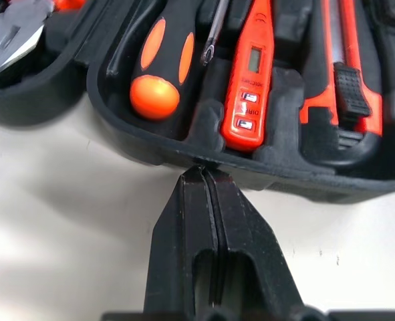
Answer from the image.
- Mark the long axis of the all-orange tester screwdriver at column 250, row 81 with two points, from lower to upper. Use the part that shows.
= column 240, row 151 and column 262, row 0
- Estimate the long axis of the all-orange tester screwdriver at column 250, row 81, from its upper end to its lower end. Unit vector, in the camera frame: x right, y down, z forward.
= x=-0.20, y=0.89, z=-0.42
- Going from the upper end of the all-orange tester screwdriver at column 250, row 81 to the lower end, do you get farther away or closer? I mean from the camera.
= closer
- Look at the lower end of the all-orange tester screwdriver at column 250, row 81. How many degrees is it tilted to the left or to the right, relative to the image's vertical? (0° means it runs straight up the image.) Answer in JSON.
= {"direction": "left", "degrees": 8}
